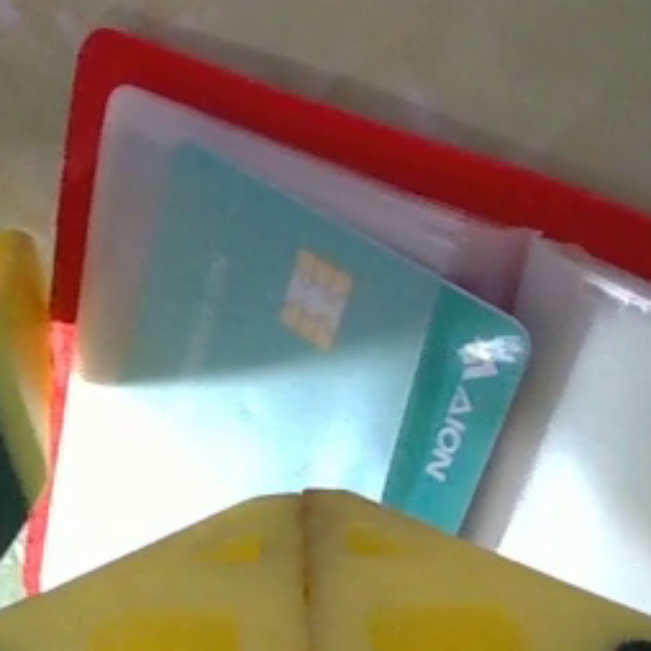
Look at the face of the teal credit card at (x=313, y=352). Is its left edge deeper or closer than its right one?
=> deeper
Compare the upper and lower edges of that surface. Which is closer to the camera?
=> upper
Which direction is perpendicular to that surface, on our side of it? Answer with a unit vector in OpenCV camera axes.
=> x=-0.59, y=0.24, z=-0.77
